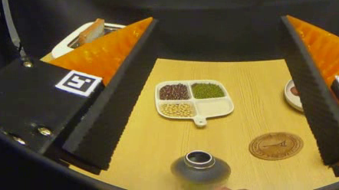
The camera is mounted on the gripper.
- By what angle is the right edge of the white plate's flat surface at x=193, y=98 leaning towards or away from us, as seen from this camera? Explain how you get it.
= Normal (right, down, forward): [-0.05, -0.74, -0.67]
Result: Towards by 2 degrees.
